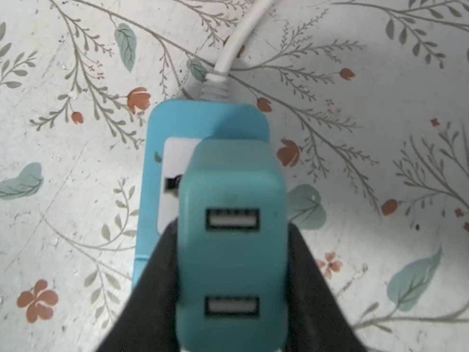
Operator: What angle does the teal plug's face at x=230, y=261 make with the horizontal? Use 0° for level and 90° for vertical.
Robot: 6°
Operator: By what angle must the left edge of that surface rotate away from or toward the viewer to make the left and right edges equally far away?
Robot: 0°
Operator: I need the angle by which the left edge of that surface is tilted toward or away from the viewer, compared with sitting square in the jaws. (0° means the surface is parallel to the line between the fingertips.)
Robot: 0°
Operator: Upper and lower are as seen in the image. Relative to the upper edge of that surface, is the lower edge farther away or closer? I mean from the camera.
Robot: farther away
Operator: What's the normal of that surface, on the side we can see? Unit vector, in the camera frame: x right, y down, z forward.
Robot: (0.01, 0.26, -0.96)
